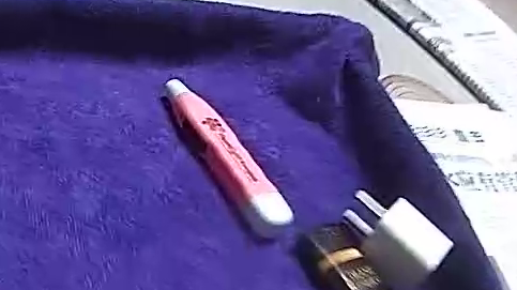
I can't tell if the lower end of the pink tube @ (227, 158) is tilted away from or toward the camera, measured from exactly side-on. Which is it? toward the camera
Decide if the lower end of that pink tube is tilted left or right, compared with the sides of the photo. right
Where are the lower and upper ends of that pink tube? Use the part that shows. (283, 237) and (168, 81)
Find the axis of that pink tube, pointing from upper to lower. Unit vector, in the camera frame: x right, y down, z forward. x=0.52, y=0.67, z=-0.52
